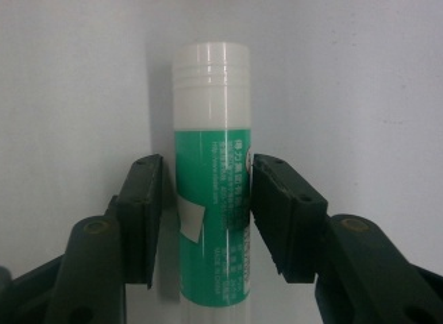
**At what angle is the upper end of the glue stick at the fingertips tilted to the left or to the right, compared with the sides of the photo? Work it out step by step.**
Ends: upper (x=207, y=43); lower (x=217, y=323)
Result: 2 degrees to the left

